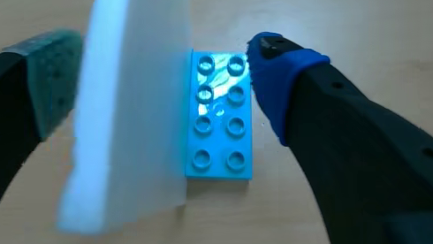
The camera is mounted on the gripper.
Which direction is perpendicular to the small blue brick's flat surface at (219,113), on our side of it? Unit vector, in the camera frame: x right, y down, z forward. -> x=0.07, y=-0.13, z=-0.99
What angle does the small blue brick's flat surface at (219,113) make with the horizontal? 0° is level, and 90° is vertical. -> 7°.
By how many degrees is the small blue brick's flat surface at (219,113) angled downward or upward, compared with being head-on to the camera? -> Up by 9°.
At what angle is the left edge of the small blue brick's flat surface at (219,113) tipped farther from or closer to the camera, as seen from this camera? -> Closer by 5°.
